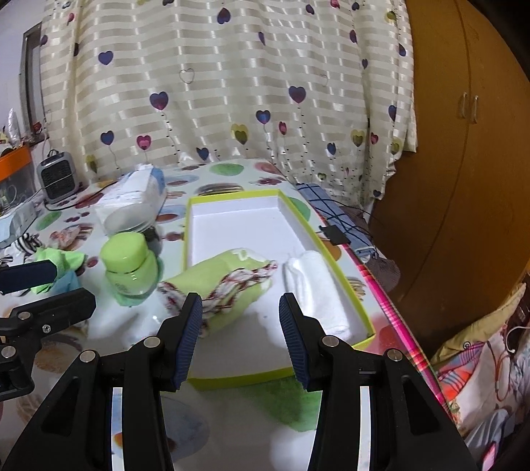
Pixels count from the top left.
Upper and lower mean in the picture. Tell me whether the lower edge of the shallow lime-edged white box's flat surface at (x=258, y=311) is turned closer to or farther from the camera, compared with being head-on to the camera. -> closer
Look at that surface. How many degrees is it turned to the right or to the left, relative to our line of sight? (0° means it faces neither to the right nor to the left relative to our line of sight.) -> 2° right
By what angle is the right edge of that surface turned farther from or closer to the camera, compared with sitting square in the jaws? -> 2° closer
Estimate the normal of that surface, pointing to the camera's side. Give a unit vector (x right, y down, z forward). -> x=0.04, y=-0.81, z=-0.58
